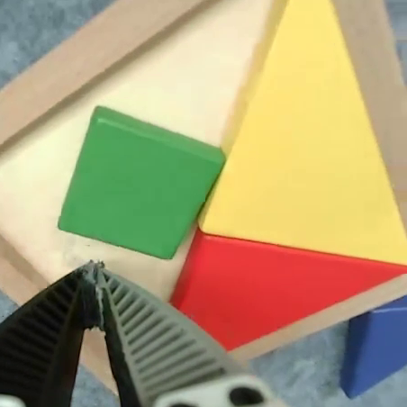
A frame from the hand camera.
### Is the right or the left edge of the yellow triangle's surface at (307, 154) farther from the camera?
The right edge.

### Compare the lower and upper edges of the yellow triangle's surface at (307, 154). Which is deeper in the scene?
The lower edge.

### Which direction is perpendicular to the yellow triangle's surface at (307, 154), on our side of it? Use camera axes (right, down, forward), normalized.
(0.21, 0.50, -0.84)

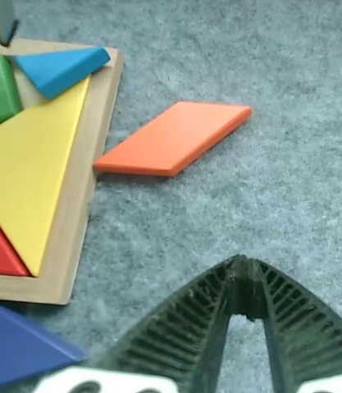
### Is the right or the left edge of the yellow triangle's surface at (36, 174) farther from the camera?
The left edge.

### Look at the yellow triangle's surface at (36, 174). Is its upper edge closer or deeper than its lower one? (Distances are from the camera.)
Deeper.

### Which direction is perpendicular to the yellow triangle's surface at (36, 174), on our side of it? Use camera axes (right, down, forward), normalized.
(-0.16, -0.28, -0.94)

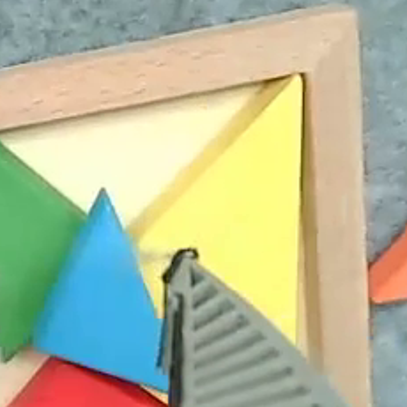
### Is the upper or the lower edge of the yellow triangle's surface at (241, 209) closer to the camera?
The upper edge.

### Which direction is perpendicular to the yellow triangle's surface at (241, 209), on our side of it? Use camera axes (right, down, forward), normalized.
(0.25, 0.39, -0.89)

